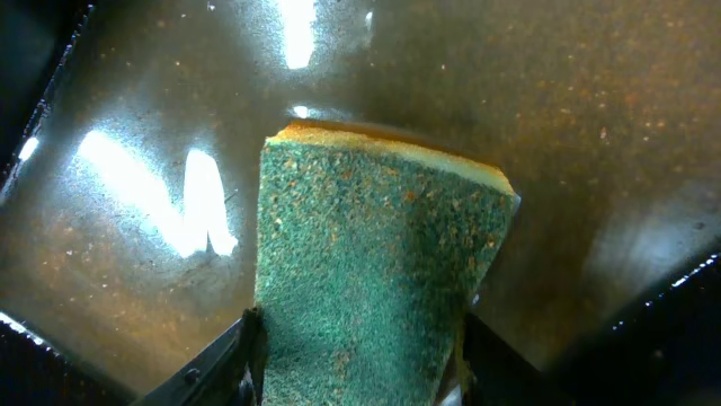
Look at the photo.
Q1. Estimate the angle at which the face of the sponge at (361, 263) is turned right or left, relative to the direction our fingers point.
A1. left by 6 deg

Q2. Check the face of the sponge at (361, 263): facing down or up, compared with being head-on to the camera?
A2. down

